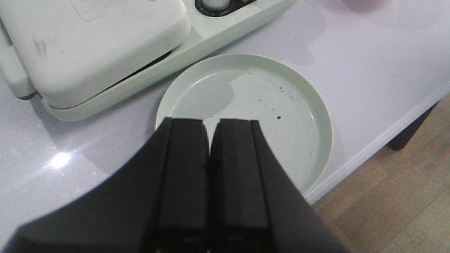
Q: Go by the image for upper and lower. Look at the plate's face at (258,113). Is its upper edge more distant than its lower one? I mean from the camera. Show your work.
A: Normal (right, down, forward): (0.03, -0.46, -0.89)
Result: Yes.
